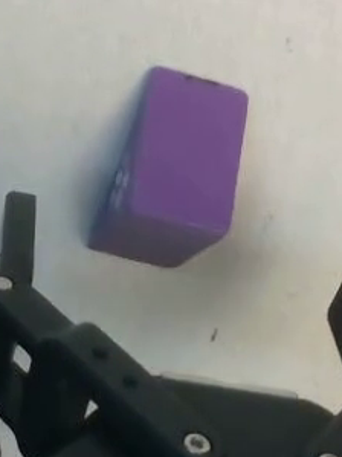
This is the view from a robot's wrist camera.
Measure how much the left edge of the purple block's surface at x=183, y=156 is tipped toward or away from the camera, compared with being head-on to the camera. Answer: toward the camera by 17°
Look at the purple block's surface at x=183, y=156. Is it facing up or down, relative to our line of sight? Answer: up
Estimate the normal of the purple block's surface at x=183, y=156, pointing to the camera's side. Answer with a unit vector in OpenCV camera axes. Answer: x=0.26, y=-0.30, z=-0.92
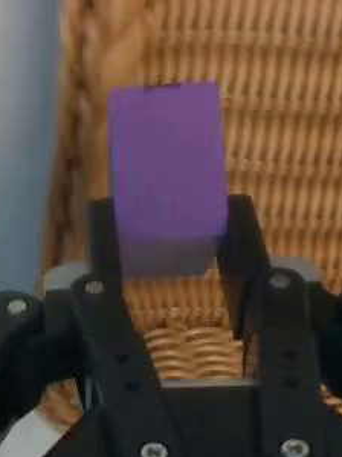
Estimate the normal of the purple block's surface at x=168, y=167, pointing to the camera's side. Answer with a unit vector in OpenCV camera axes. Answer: x=0.13, y=-0.35, z=-0.93
